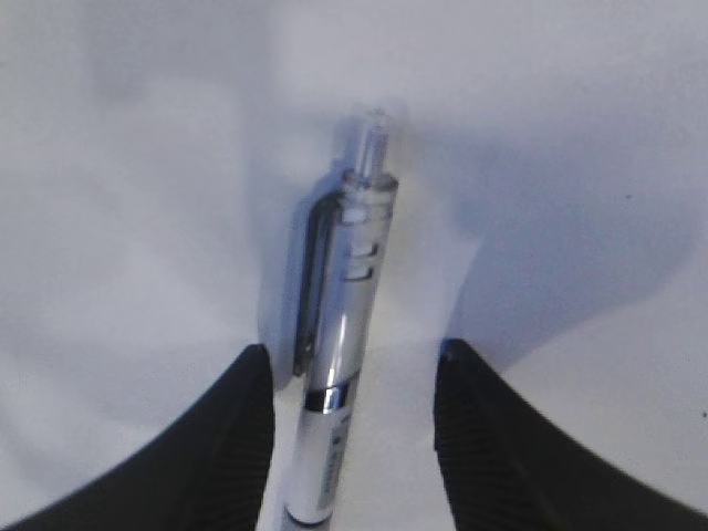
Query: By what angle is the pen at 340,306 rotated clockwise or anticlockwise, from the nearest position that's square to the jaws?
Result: 8° clockwise
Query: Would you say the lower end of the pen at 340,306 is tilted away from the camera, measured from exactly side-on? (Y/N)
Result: Y
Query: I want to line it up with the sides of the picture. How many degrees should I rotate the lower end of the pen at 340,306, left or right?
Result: turn it 8° right
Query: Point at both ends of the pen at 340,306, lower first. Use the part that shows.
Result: 308,525 and 369,109
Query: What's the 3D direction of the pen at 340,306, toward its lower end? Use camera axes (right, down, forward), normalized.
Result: [-0.14, 0.92, 0.38]
